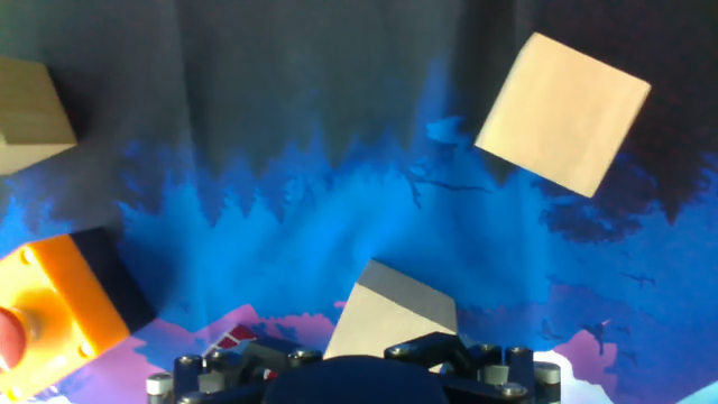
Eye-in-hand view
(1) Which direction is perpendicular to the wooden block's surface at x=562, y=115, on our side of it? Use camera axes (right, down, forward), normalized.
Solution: [-0.13, 0.11, -0.99]
